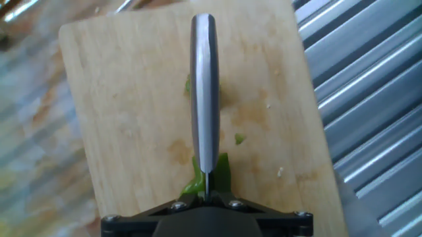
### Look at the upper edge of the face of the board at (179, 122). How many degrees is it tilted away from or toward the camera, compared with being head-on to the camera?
1° toward the camera

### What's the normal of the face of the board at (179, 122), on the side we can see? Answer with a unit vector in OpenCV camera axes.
x=-0.01, y=0.00, z=-1.00

